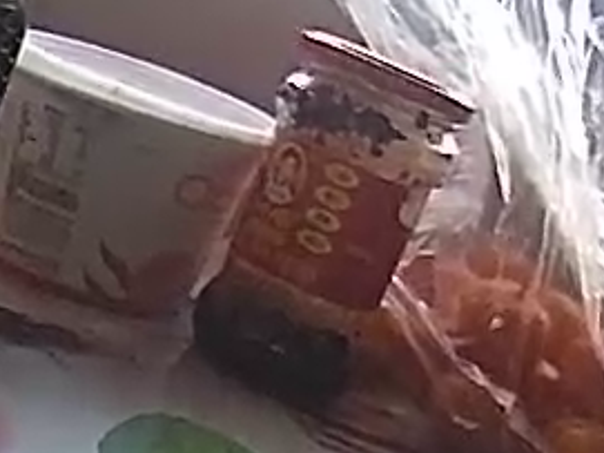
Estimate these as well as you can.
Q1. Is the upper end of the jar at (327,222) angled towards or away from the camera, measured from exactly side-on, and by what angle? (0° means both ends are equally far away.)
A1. towards the camera by 11 degrees

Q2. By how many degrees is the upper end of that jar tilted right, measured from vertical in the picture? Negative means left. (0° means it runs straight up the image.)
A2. 22

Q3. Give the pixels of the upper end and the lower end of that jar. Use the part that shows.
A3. (391,59) and (260,387)

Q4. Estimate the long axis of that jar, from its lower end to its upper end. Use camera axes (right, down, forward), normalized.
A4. (0.37, -0.91, -0.19)

